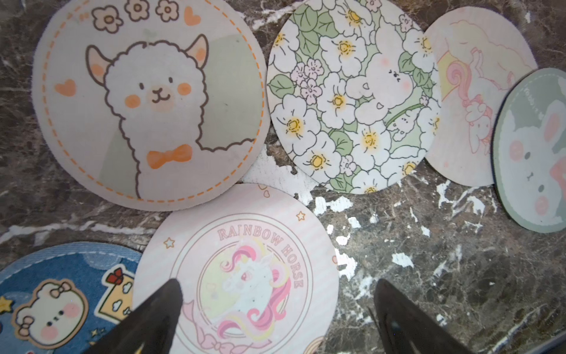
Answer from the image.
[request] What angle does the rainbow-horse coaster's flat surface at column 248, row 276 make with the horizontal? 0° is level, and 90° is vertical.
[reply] 0 degrees
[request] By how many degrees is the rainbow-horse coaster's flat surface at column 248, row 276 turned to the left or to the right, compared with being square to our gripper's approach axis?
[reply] 11 degrees to the right
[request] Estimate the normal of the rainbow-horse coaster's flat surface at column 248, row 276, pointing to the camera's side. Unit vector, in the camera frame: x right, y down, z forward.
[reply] [0.19, 0.03, -0.98]
